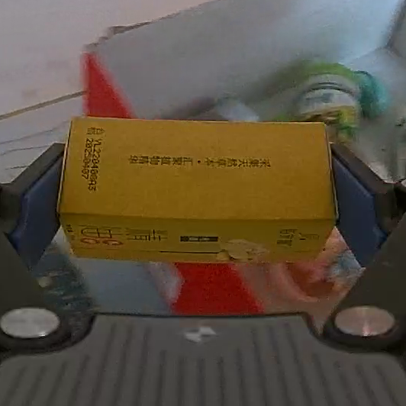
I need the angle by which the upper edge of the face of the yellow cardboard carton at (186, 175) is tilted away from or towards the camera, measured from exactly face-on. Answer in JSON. {"direction": "away", "degrees": 24}
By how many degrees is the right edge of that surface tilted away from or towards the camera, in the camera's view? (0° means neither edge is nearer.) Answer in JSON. {"direction": "away", "degrees": 1}
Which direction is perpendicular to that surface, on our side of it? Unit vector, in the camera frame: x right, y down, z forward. x=0.04, y=-0.37, z=-0.93
